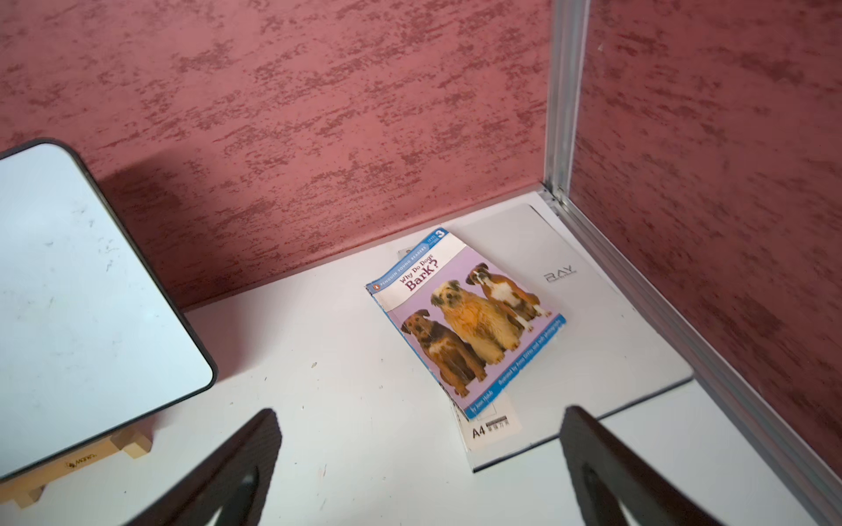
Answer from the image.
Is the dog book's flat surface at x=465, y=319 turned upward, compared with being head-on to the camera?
Yes
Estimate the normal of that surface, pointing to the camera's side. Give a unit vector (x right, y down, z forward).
(-0.29, -0.61, -0.74)
